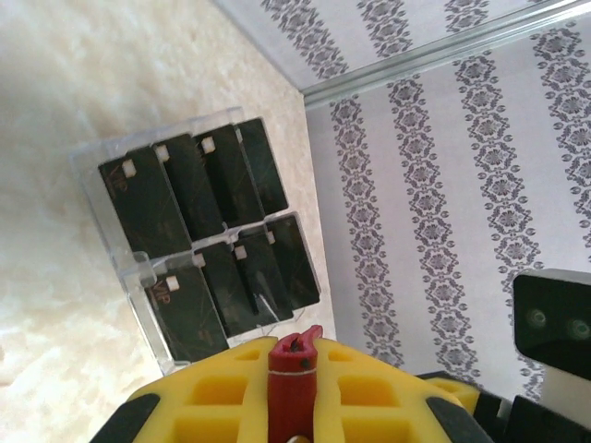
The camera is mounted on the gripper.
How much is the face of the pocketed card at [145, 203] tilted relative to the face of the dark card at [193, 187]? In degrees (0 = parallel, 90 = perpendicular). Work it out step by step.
Normal (right, down, forward): x=-0.06, y=0.19, z=-0.98
Other normal: x=0.16, y=0.16, z=-0.97
Result: 13 degrees
